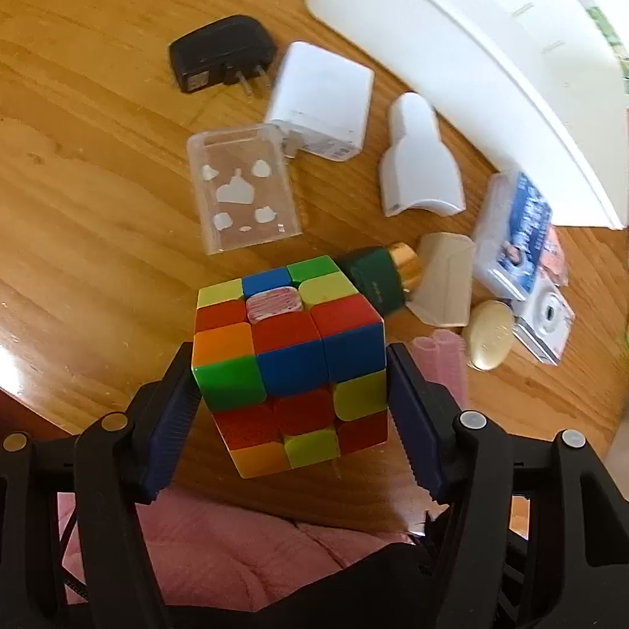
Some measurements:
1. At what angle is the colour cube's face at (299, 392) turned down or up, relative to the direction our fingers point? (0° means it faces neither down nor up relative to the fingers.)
Down by 3°
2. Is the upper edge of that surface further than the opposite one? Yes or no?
No
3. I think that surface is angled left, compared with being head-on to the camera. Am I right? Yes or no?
No
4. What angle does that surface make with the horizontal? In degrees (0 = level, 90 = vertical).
21°
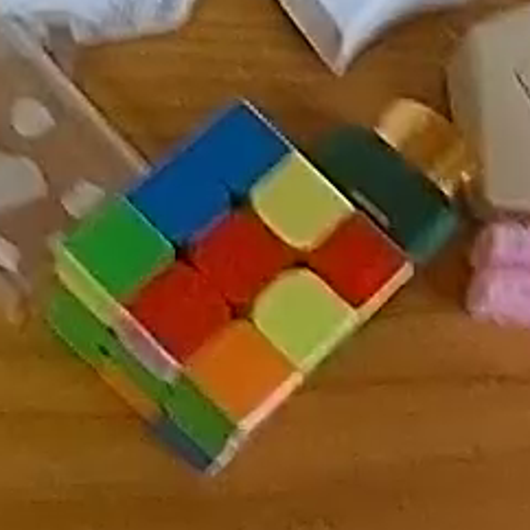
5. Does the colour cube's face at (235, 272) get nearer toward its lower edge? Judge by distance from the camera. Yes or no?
Yes
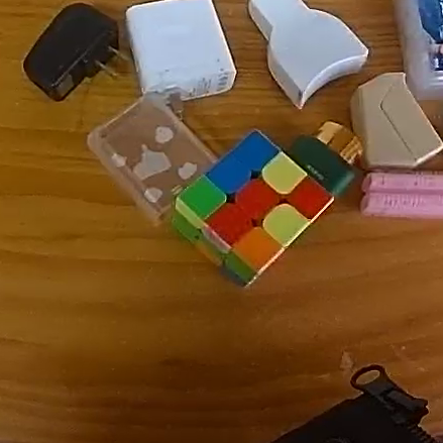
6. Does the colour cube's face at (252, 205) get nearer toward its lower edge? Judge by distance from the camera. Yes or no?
Yes
